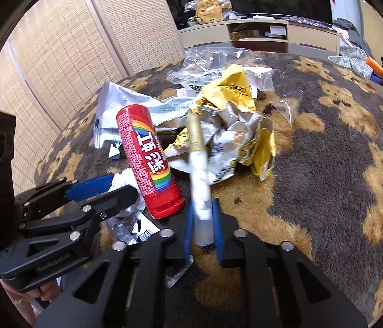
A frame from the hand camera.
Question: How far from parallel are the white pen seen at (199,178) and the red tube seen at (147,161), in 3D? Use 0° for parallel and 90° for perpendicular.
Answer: 21°

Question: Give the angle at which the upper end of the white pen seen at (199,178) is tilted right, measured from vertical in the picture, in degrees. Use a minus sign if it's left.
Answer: -5

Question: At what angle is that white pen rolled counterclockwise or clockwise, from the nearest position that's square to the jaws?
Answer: 6° counterclockwise

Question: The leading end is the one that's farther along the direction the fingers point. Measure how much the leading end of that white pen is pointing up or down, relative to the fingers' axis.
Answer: 66° up

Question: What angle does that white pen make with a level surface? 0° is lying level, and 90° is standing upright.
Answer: 27°

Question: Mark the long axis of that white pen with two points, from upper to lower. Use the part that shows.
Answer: (193,110) and (205,246)

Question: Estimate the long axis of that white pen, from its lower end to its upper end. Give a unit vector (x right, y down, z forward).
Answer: (-0.08, -0.98, 0.17)

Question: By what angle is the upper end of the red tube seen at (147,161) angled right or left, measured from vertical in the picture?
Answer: 21° left

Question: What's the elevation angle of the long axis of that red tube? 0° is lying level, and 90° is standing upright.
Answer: 42°

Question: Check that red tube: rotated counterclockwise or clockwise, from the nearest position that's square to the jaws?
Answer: Counterclockwise

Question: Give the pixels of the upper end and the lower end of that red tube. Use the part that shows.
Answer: (128,105) and (171,216)

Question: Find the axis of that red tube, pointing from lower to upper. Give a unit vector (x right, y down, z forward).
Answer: (-0.37, -0.93, -0.04)

